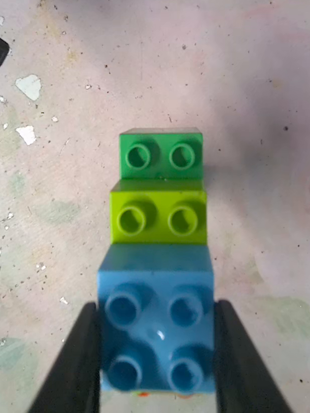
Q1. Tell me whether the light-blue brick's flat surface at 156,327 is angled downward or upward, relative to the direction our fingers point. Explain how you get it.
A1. Normal (right, down, forward): (-0.05, 0.15, -0.99)
Fingers: (-0.01, -0.64, 0.77)
Result: upward

